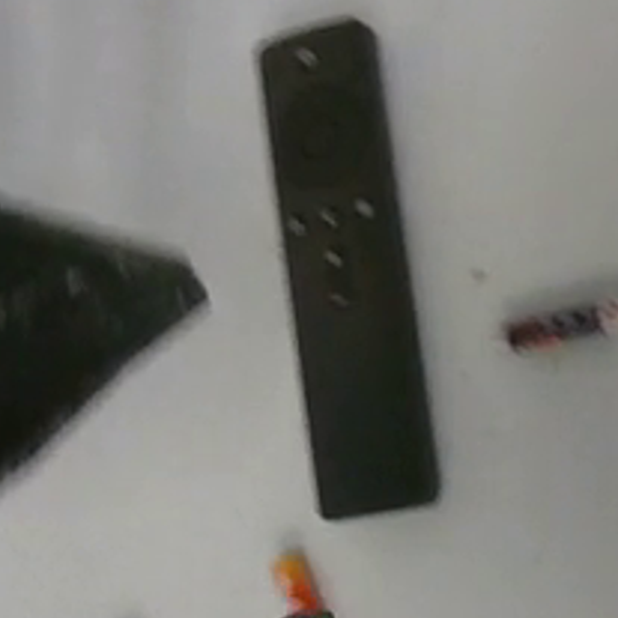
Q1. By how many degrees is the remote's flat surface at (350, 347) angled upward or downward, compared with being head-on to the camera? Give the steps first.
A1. Normal (right, down, forward): x=-0.54, y=-0.10, z=-0.84
Result: 5° up

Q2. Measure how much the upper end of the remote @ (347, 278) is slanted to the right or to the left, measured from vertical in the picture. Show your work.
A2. Ends: upper (310, 23); lower (381, 513)
Result: 8° left

